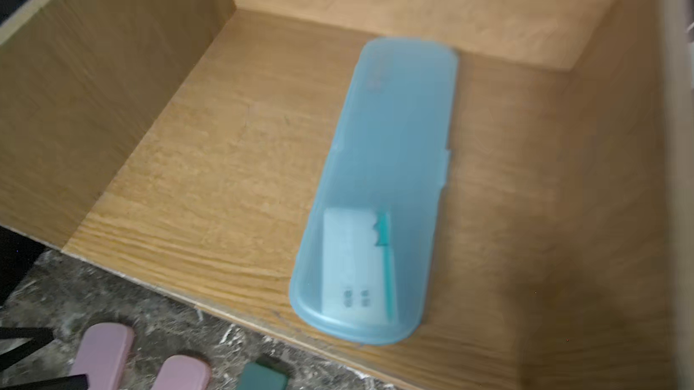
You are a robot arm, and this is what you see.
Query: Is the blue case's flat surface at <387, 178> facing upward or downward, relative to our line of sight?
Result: upward
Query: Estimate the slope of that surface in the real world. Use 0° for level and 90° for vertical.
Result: 2°
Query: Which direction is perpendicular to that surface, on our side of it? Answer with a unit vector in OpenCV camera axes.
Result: (-0.06, -0.53, -0.85)
